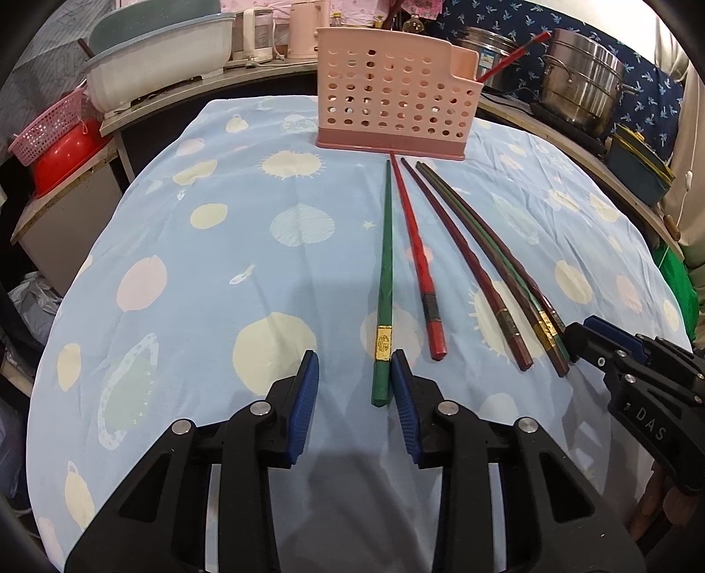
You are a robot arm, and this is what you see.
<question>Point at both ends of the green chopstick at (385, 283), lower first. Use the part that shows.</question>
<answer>(378, 407) and (388, 160)</answer>
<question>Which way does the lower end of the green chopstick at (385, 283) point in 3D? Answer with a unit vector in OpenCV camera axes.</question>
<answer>x=-0.11, y=0.76, z=-0.64</answer>
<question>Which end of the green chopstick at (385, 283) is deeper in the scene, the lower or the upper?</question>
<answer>upper</answer>
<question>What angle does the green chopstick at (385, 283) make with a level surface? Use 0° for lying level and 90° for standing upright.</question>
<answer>1°</answer>
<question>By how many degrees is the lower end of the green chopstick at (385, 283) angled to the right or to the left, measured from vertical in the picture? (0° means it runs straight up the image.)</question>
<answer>left by 2°</answer>
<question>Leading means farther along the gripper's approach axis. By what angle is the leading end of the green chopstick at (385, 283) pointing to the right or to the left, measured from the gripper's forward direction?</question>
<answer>right by 8°</answer>
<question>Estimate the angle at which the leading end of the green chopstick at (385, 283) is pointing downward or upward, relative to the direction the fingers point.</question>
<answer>up by 35°</answer>
